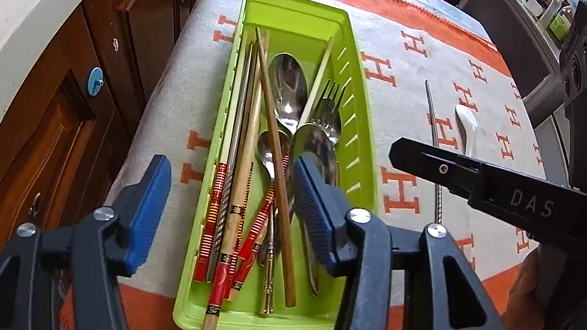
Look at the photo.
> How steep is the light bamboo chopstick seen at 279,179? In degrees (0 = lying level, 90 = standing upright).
2°.
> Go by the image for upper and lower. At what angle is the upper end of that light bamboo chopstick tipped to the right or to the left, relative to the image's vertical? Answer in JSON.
{"direction": "left", "degrees": 7}
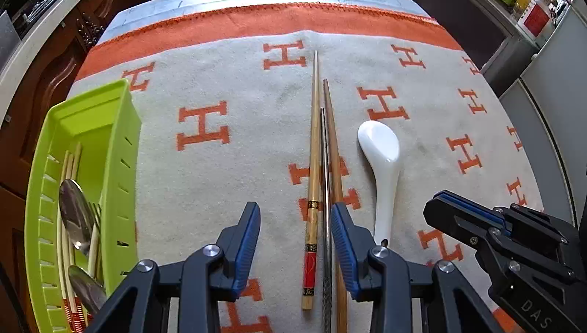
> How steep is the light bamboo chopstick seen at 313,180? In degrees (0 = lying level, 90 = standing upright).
0°.
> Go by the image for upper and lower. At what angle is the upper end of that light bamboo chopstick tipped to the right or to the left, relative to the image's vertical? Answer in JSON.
{"direction": "right", "degrees": 2}
